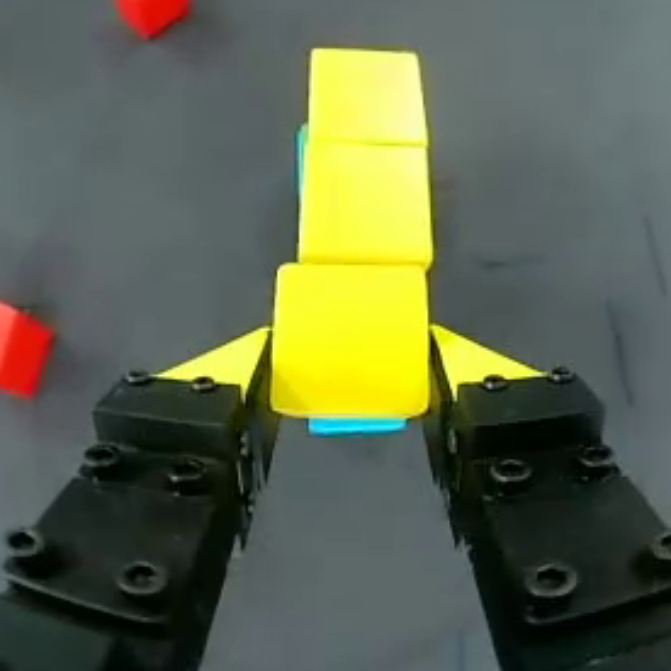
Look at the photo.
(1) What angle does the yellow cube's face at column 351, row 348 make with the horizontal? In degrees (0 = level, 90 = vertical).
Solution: 11°.
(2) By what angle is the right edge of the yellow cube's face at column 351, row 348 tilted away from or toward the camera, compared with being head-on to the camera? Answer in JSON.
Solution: {"direction": "none", "degrees": 0}
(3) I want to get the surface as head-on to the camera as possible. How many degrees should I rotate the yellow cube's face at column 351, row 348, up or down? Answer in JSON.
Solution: {"turn": "up", "degrees": 1}
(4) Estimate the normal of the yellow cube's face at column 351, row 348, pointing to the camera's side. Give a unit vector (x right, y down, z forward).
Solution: [-0.02, -0.01, -1.00]
